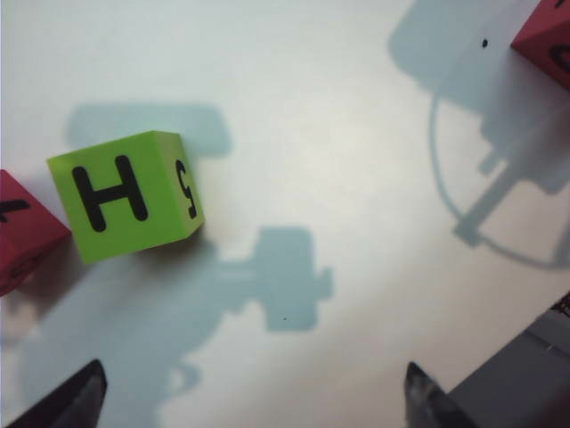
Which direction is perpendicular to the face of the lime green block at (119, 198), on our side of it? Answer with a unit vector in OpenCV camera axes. [0.02, 0.15, -0.99]
